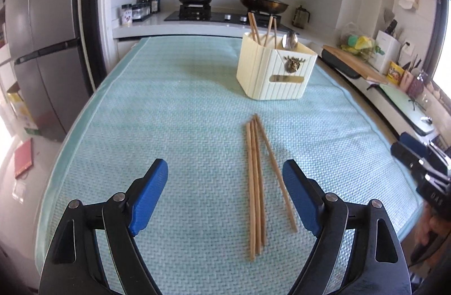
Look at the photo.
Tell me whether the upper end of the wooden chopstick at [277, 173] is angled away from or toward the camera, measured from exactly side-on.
away from the camera
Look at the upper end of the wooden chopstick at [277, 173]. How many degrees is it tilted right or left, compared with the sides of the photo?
19 deg left
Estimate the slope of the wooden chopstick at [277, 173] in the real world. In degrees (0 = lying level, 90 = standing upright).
0 deg
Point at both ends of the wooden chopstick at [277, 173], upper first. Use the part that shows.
[256, 114] and [296, 232]
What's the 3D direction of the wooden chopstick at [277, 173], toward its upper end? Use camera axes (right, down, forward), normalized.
(-0.12, -0.77, 0.62)
